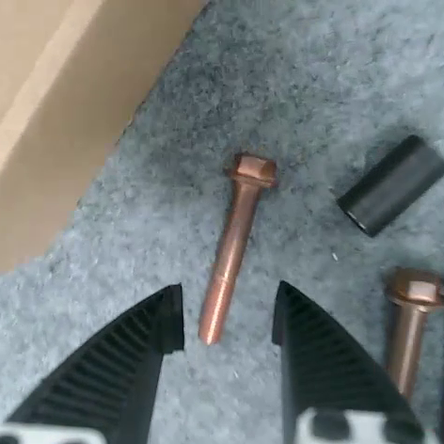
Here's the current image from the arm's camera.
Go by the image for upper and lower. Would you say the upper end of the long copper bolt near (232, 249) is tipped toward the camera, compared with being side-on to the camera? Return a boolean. True
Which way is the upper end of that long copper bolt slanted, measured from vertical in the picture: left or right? Right
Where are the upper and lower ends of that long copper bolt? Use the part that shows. (257, 156) and (206, 344)
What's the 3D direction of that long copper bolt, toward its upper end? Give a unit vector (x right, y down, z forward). x=0.25, y=-0.94, z=-0.24
